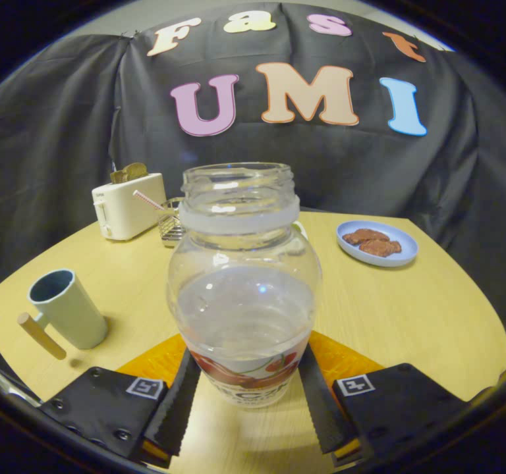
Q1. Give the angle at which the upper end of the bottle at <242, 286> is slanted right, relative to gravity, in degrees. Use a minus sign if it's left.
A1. 1

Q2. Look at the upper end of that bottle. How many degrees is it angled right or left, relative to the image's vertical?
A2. 6° left.

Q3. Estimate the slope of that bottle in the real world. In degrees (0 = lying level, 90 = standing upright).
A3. 69°.

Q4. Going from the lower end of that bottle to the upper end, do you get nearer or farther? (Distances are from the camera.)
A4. Nearer.

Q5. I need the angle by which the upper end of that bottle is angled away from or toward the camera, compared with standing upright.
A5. 21° away.

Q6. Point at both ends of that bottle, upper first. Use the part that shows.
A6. <230, 163> and <257, 406>

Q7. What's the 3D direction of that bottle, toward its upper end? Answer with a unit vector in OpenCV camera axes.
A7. [-0.07, -0.99, -0.11]

